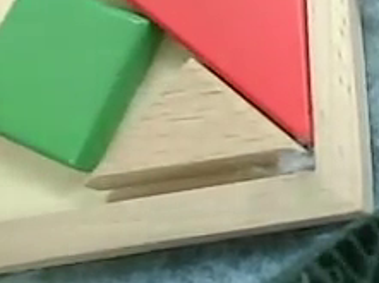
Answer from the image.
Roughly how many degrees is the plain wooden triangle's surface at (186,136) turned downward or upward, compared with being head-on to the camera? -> 15 deg up
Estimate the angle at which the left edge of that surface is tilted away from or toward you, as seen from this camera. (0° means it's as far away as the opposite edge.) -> 32 deg away
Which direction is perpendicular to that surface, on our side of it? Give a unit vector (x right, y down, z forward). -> (-0.51, -0.22, -0.83)
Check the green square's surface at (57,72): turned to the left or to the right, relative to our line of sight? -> left
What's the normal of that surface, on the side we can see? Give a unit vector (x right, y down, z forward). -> (-0.50, -0.21, -0.84)
